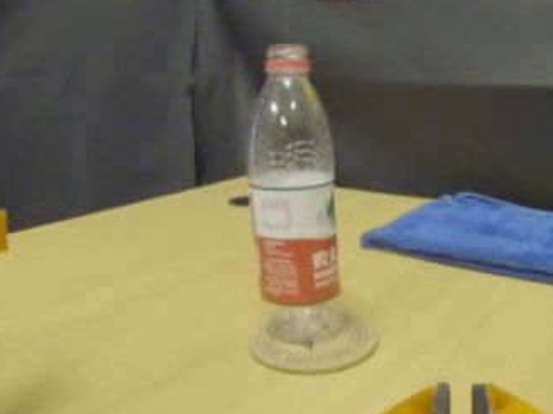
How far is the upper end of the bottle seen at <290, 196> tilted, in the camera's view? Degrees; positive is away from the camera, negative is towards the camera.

-2

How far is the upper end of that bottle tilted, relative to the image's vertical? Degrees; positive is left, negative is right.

5

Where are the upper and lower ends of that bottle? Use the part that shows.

<284, 44> and <309, 347>

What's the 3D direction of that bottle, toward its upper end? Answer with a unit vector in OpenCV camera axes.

(-0.07, -1.00, -0.06)

